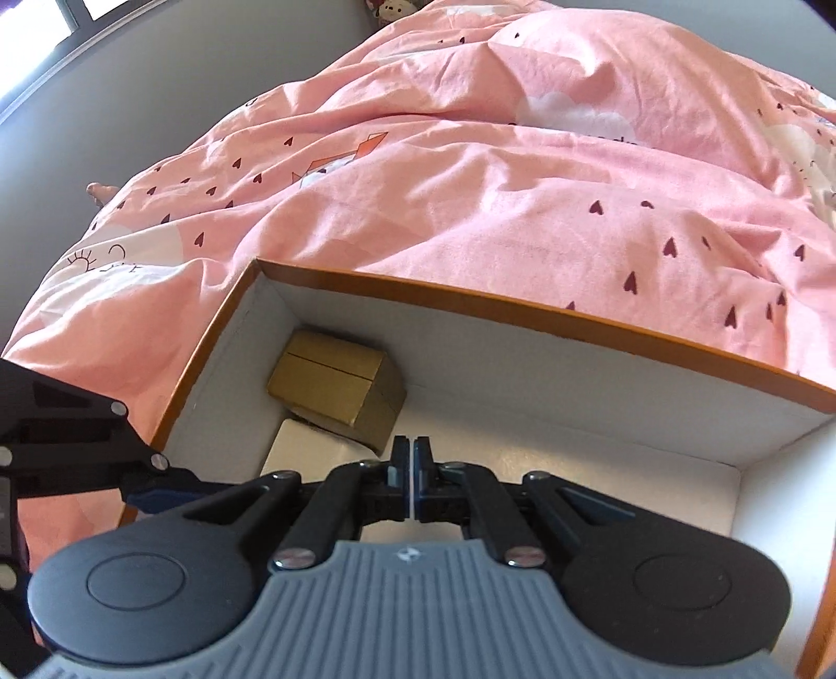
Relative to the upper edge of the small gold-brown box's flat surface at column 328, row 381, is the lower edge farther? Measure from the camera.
No
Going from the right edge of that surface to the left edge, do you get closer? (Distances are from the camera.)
No
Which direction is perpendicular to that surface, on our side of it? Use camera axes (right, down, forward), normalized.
[-0.17, -0.46, -0.87]
